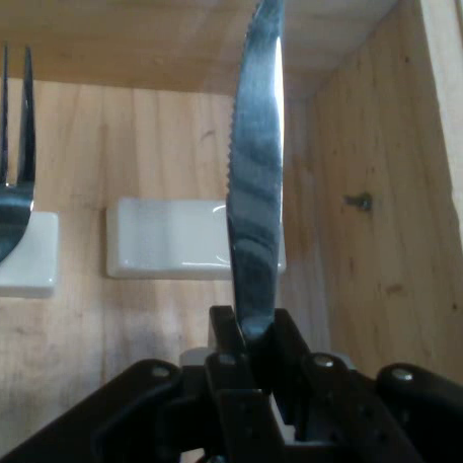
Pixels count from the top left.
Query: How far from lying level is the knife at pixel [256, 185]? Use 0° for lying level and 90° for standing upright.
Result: 30 degrees
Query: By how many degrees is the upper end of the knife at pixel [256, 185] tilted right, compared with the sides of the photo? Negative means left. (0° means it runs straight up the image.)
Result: 1
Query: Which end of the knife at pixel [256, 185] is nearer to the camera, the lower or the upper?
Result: upper
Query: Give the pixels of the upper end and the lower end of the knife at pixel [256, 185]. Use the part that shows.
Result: [261, 0] and [252, 359]
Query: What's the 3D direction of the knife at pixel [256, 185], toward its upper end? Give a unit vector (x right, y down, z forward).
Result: x=0.01, y=-0.98, z=-0.21
